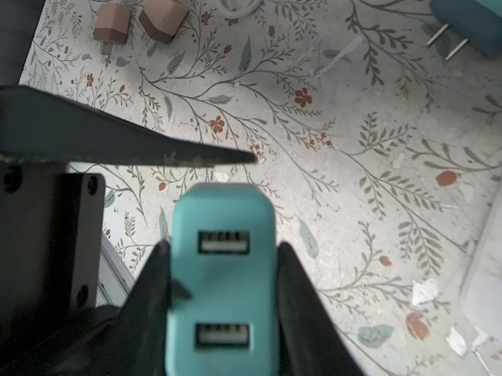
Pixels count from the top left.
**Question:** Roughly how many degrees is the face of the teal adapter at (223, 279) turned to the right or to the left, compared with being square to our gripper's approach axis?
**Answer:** to the left by 2°

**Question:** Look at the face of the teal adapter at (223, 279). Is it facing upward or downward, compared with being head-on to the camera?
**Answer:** downward

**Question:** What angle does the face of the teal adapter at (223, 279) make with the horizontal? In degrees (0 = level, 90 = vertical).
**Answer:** 38°

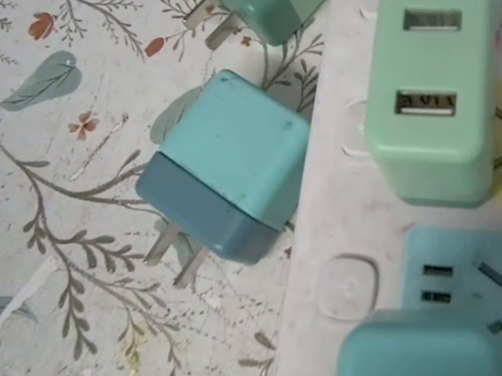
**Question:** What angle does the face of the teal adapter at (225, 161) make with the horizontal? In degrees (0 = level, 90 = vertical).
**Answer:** 3°

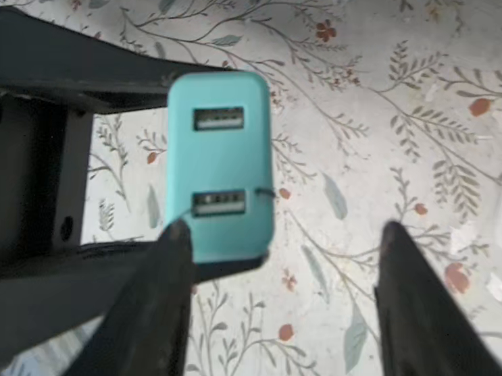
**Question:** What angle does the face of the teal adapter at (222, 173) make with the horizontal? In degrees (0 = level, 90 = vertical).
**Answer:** 38°

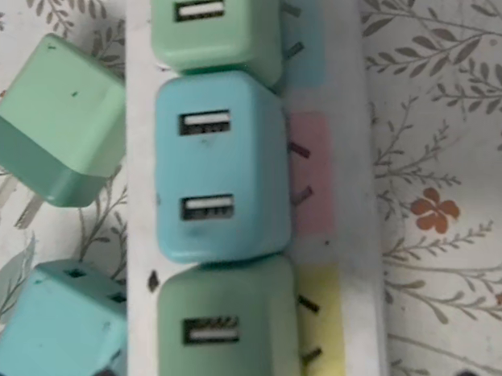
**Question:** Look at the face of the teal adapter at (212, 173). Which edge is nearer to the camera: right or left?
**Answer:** the right edge

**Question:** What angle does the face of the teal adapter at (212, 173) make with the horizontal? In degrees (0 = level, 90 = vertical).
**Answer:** 1°

